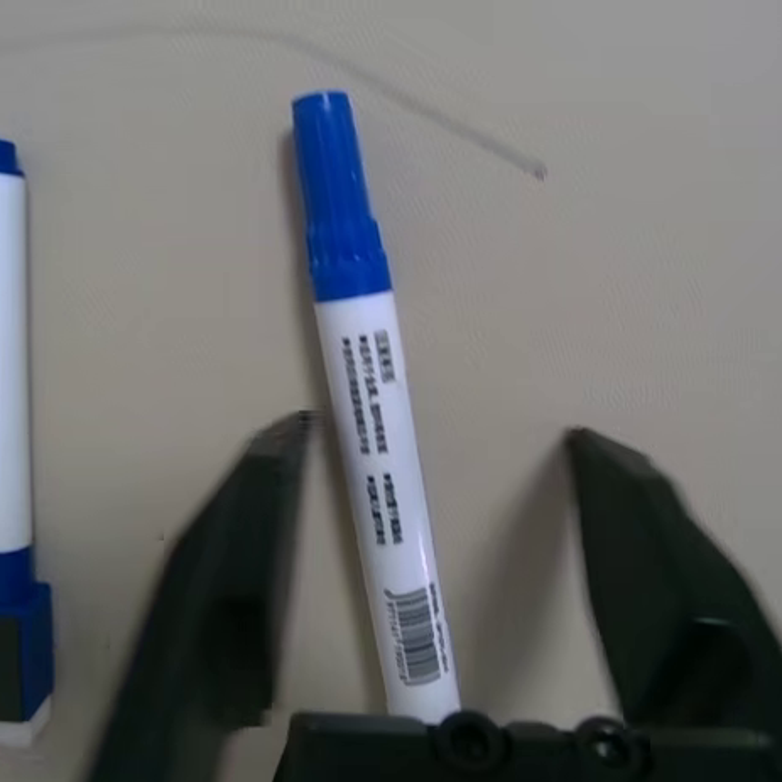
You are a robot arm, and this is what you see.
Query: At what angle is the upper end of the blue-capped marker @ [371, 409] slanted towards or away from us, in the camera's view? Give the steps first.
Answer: Ends: upper [314, 93]; lower [428, 723]
Axis, lower to upper (right, down, forward): x=-0.17, y=-0.97, z=-0.18
Result: 14 deg towards us
